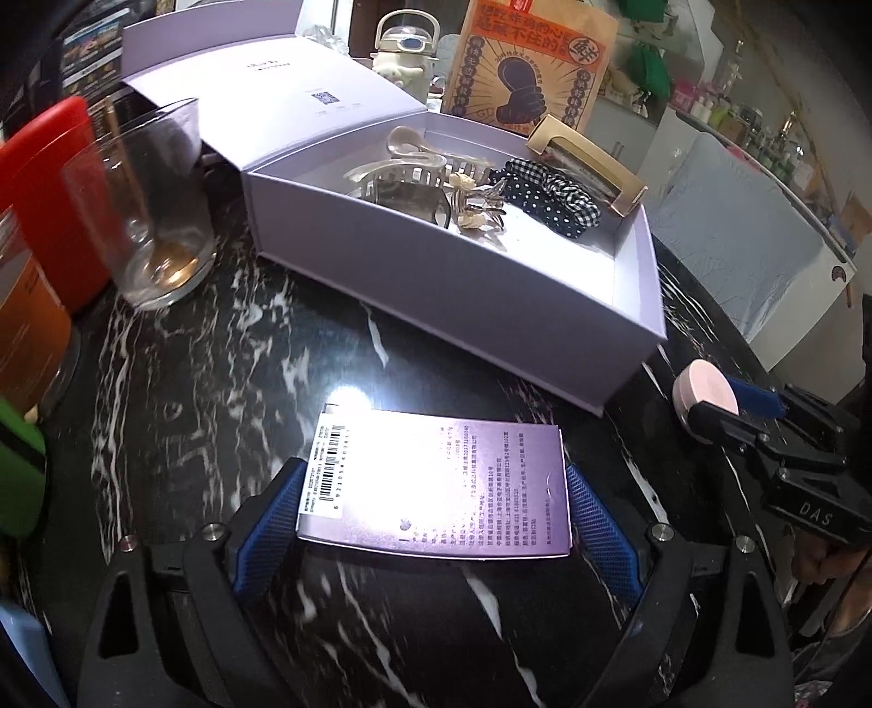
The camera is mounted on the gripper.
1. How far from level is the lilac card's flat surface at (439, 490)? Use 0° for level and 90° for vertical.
7°.
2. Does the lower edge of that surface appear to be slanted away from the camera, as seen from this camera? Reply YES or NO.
NO
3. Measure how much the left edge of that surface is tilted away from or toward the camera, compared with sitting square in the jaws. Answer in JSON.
{"direction": "toward", "degrees": 1}
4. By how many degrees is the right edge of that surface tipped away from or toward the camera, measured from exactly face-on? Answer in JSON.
{"direction": "away", "degrees": 3}
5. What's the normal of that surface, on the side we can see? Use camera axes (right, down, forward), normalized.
x=0.03, y=-0.60, z=-0.80
